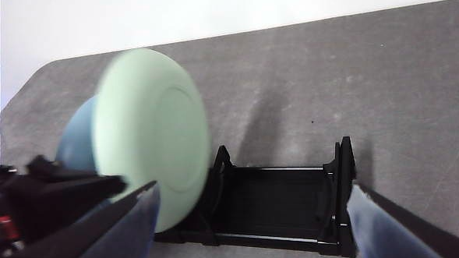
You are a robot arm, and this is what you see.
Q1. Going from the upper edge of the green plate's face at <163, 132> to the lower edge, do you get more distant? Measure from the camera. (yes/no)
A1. No

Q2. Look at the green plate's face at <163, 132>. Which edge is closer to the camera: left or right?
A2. Left

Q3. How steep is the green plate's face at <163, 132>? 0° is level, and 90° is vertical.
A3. 86°

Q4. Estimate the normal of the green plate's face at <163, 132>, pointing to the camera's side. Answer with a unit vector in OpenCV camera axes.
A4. (0.89, -0.10, -0.45)

